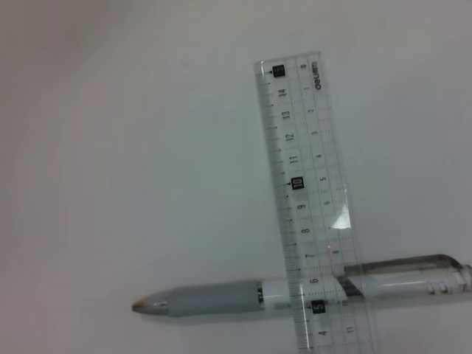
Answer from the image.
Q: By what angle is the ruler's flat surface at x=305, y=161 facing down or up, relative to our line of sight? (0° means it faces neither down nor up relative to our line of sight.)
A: Up by 6 degrees
